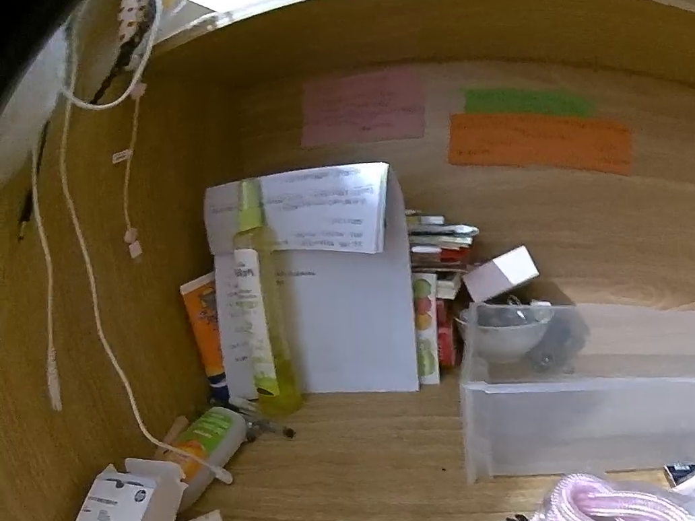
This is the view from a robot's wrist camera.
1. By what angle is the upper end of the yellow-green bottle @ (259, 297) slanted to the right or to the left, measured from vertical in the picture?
8 degrees left
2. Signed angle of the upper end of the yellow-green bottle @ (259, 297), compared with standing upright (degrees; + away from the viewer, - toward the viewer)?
3
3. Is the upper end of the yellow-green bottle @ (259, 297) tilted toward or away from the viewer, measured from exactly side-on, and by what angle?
9 degrees toward
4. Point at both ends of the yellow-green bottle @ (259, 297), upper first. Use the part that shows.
(250, 178) and (284, 414)
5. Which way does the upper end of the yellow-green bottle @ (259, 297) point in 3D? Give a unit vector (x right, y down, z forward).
x=-0.11, y=-0.99, z=-0.11
